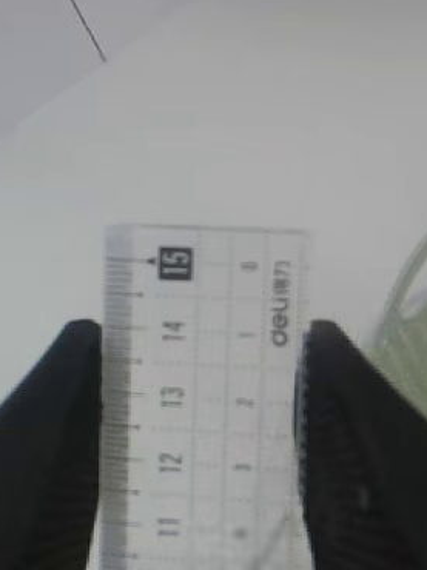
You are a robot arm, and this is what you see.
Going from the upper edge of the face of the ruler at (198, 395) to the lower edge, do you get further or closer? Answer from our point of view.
Further

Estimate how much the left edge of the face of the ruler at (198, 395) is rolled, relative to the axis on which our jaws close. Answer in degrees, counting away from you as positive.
3

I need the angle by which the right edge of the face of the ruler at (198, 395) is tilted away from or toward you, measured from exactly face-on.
2° toward

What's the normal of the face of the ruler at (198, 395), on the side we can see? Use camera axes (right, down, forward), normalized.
(-0.02, 0.16, -0.99)

